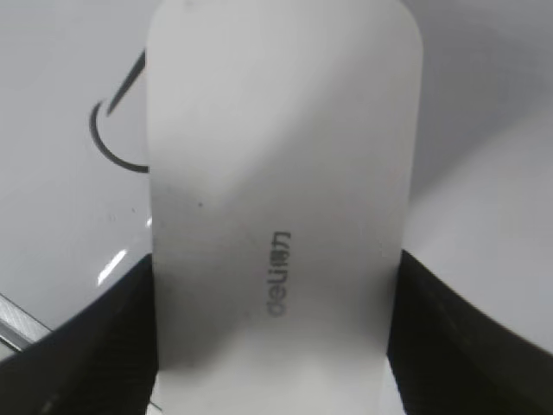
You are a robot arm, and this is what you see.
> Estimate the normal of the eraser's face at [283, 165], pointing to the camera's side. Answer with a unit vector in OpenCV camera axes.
[0.05, 0.22, -0.97]
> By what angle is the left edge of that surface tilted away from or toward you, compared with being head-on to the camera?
Toward me by 4°.
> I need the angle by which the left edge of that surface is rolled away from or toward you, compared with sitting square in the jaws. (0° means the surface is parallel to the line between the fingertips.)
Toward me by 1°.
